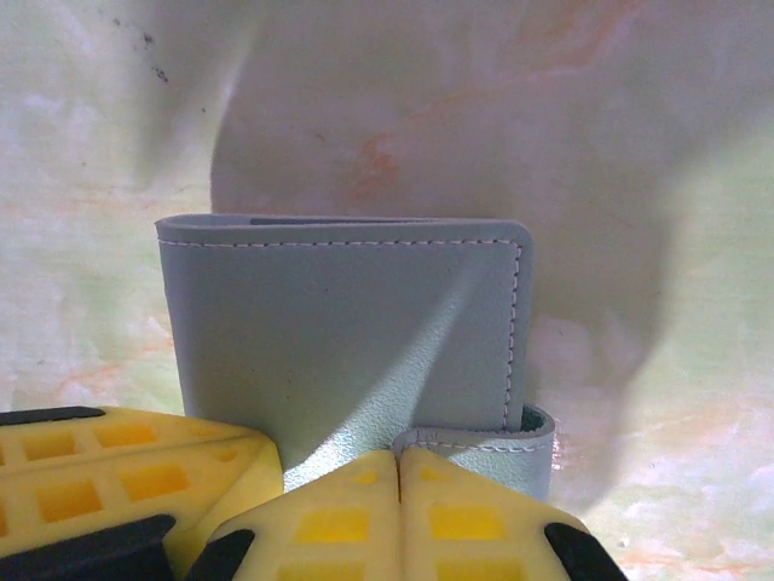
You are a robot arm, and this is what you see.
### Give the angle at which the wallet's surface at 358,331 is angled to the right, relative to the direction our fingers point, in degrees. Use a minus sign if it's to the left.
-5

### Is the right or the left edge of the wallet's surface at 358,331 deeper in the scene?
the left edge

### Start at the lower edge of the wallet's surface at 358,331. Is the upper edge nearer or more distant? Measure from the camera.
nearer

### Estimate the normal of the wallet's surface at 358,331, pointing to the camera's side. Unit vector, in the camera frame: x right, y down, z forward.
(-0.10, 0.27, -0.96)

